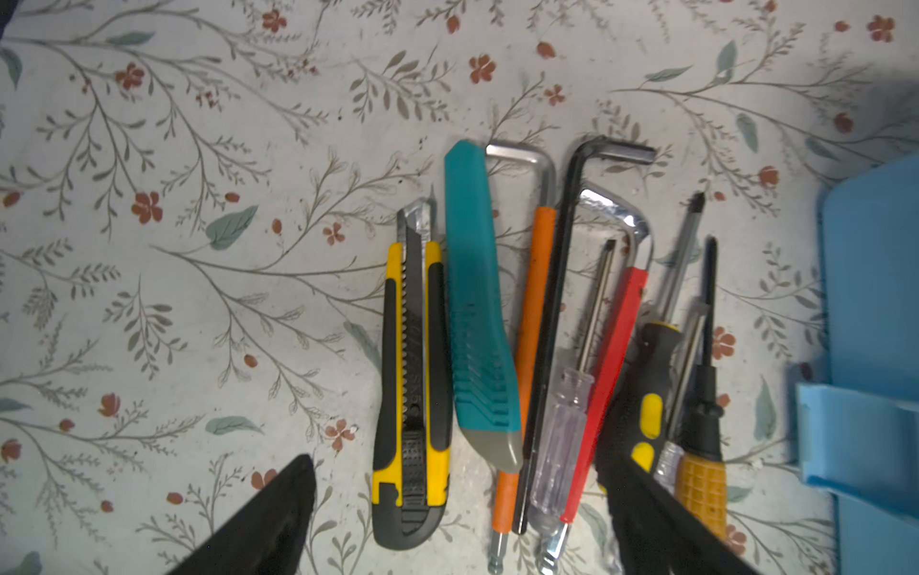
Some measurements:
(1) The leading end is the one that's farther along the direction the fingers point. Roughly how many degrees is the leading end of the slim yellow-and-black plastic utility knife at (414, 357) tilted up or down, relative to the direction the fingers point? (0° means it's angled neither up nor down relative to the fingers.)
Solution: 56 degrees up.
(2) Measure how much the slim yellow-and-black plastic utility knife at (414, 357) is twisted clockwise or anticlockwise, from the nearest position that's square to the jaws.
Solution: 0 degrees.
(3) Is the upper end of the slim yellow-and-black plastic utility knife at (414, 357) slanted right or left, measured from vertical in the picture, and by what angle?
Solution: 0 degrees.
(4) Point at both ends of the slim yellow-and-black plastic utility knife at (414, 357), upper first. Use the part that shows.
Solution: (415, 199) and (413, 548)
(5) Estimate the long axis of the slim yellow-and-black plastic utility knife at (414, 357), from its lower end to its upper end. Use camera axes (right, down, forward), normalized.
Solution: [-0.01, -0.99, 0.14]
